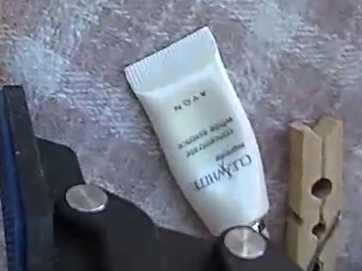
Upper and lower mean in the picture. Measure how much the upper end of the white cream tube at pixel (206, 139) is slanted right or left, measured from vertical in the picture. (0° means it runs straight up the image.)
Left by 24°

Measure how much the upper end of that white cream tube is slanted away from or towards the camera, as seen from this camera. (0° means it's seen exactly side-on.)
Towards by 6°

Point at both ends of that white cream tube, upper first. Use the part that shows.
(163, 48) and (244, 231)

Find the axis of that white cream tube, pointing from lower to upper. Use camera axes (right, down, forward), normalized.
[-0.43, -0.90, -0.08]

